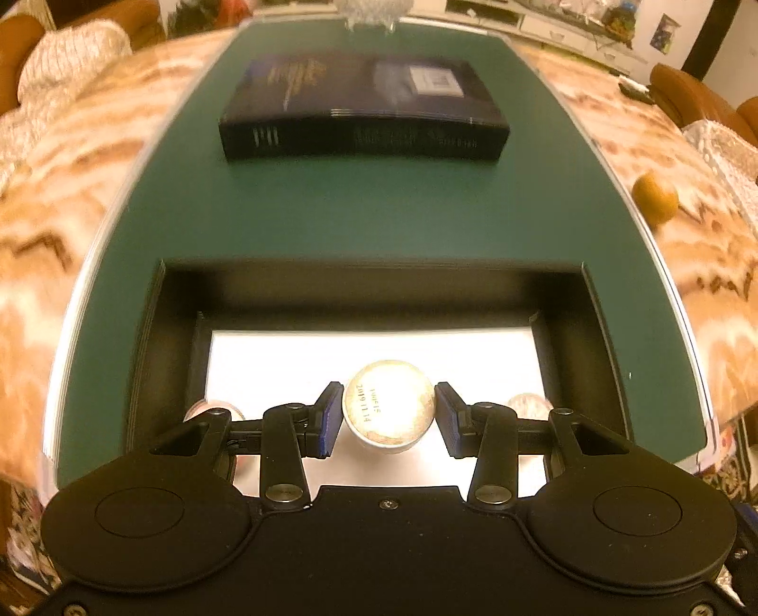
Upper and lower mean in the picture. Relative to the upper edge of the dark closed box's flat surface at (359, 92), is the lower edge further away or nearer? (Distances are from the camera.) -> Nearer.
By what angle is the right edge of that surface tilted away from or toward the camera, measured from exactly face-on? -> Away from the camera by 6 degrees.
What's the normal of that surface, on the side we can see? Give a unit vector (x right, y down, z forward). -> x=0.09, y=-0.45, z=-0.89
